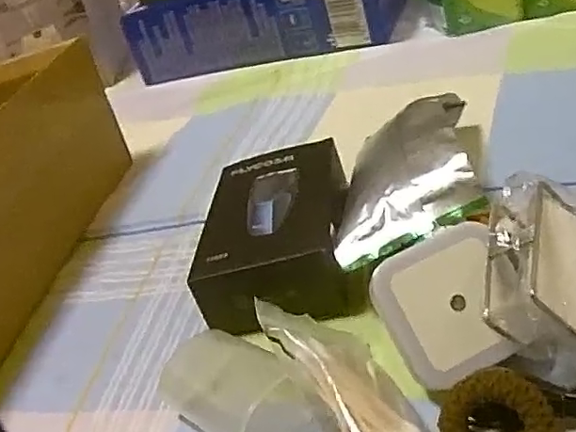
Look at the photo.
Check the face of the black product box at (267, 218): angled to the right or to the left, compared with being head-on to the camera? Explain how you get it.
Normal (right, down, forward): [-0.29, -0.80, -0.52]
Result: left
